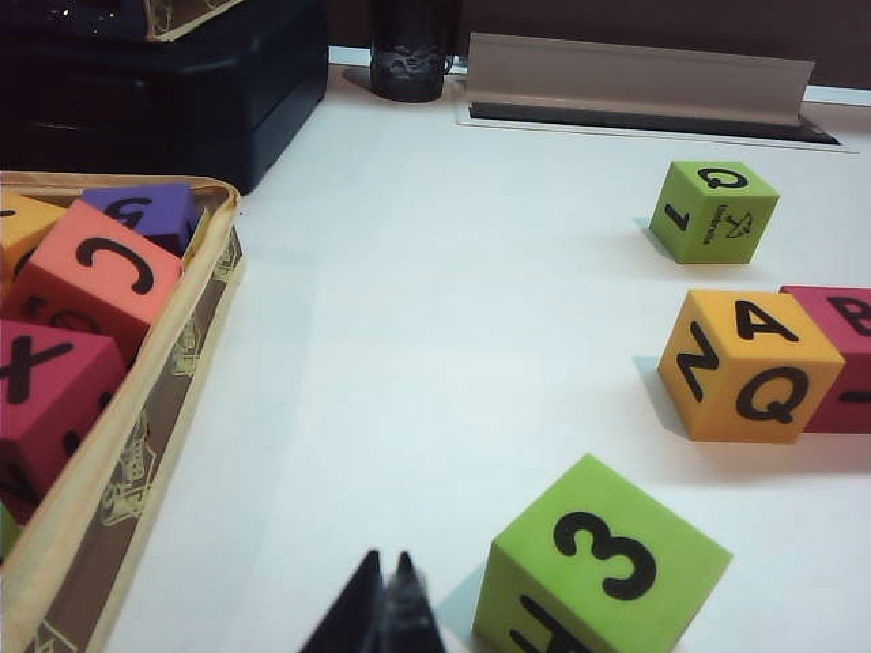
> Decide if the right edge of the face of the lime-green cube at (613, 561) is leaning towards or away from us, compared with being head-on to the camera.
Away.
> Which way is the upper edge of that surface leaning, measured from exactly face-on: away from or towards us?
Away.
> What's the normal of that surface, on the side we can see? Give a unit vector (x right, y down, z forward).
[0.08, -0.79, -0.61]
